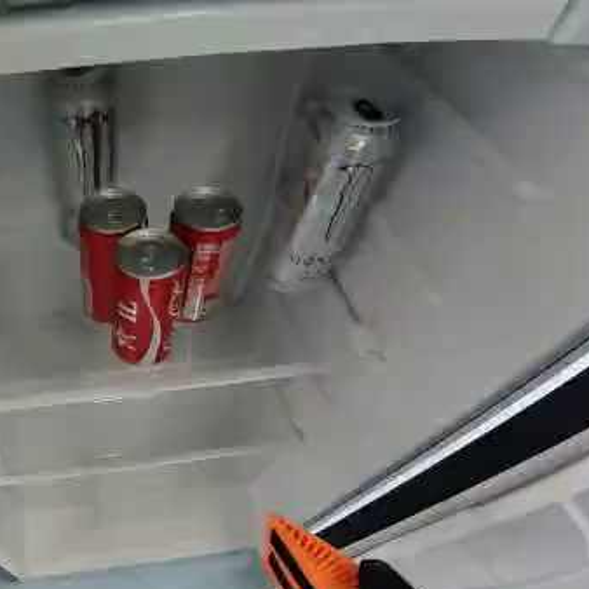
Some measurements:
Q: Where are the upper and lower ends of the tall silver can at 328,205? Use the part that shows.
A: 375,101 and 289,291
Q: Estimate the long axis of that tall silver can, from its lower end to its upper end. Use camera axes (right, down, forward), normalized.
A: x=0.30, y=-0.74, z=-0.61
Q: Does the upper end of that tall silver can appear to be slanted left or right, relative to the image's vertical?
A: right
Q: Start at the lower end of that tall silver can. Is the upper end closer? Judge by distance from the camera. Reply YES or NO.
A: YES
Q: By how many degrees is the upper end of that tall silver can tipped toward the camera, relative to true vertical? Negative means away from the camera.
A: -3
